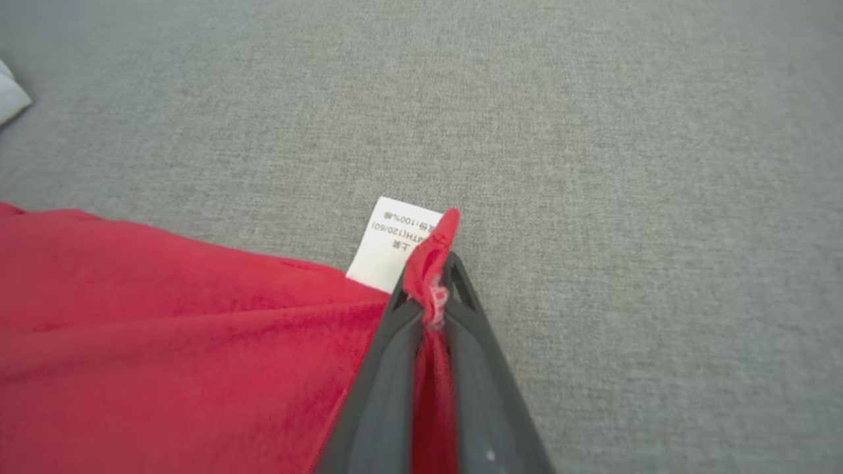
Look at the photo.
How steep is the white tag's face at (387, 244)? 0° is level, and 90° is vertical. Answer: 2°
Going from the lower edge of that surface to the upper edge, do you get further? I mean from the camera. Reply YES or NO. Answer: YES
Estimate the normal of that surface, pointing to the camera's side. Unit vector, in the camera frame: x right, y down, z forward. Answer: [-0.06, -0.42, -0.91]
